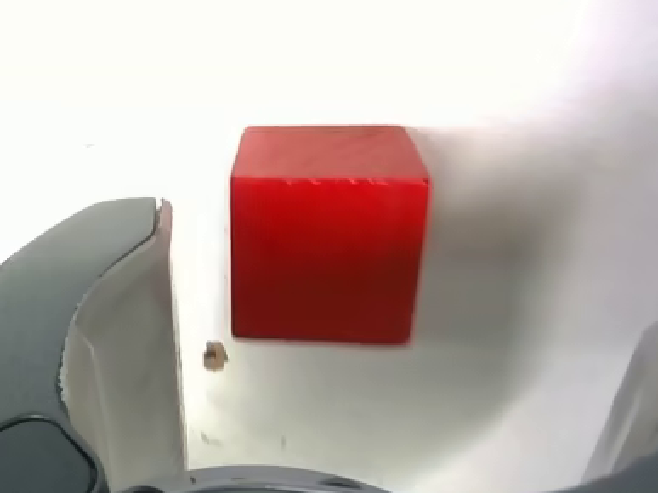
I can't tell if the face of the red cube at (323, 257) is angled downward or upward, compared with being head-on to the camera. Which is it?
downward
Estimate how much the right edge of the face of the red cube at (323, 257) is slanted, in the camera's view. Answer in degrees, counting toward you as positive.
-2
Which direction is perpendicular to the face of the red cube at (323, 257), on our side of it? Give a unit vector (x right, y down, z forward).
[0.04, 0.42, -0.91]
